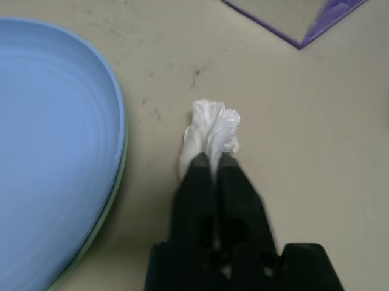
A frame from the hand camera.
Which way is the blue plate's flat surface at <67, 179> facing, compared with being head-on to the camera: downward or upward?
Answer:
up
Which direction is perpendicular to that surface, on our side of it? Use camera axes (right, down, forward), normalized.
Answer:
x=0.03, y=-0.36, z=-0.93
